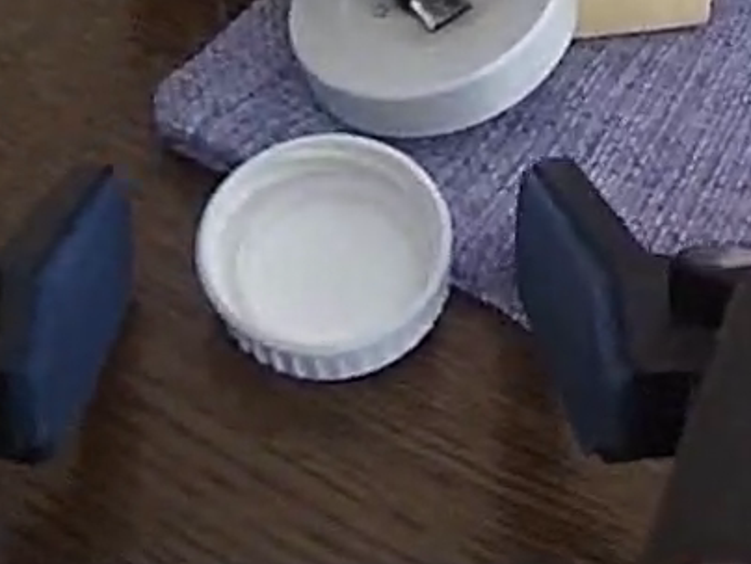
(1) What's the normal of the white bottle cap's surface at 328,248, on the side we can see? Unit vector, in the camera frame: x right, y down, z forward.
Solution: (0.00, 0.06, -1.00)
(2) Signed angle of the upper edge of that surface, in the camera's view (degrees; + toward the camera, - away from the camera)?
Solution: 2
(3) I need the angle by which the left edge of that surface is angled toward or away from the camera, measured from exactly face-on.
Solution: Away from the camera by 2 degrees.
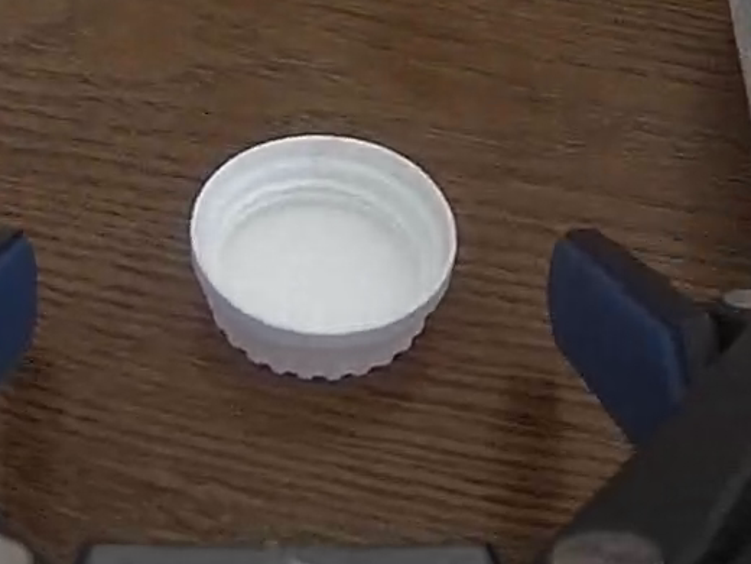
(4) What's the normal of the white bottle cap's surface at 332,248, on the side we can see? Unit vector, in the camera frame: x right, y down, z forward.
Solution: (0.12, -0.58, -0.81)
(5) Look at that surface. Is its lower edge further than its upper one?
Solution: No.
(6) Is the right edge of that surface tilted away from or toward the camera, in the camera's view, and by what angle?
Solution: Away from the camera by 6 degrees.
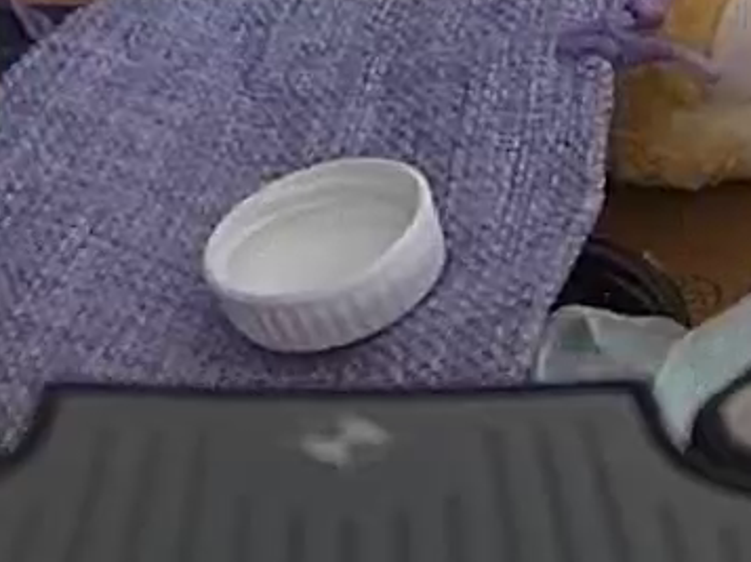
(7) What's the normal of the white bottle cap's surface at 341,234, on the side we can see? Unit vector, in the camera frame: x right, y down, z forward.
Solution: (-0.23, -0.71, -0.67)
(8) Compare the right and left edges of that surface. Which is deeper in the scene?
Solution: The left edge.
